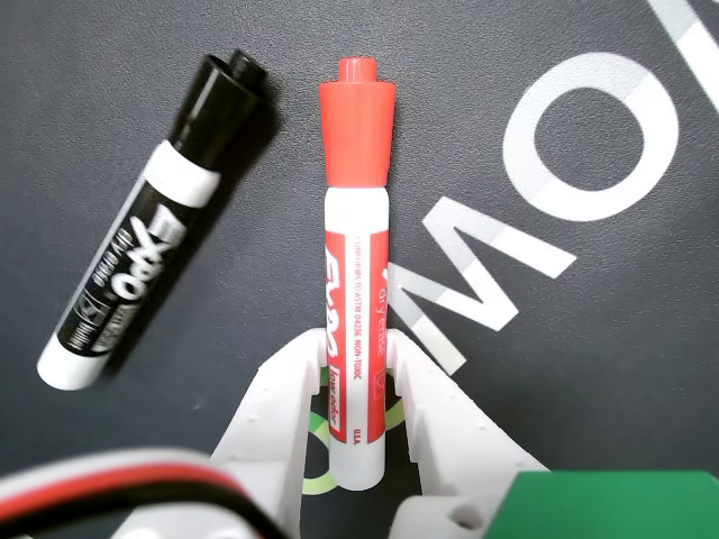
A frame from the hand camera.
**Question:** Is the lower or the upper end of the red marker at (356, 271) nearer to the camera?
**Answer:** Upper.

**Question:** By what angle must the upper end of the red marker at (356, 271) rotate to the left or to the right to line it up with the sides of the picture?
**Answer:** Turn it right by 1°.

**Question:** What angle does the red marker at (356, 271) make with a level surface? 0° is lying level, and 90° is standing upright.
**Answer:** 0°.

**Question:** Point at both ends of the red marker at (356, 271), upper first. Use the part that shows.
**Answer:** (353, 57) and (359, 489)

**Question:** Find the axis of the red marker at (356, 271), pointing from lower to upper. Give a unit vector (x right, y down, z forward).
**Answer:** x=-0.01, y=-0.96, z=-0.29

